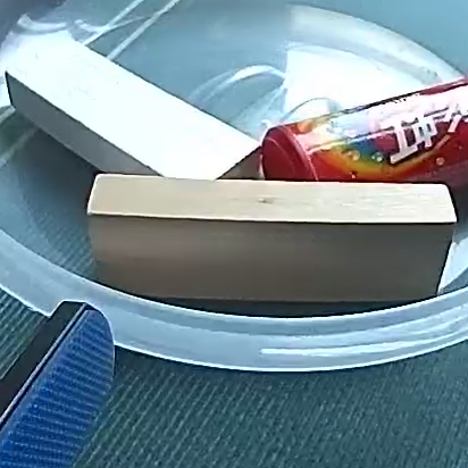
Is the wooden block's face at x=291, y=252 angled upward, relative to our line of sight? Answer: No.
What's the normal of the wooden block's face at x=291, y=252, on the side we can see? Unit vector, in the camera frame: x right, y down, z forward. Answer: x=-0.01, y=0.65, z=-0.76
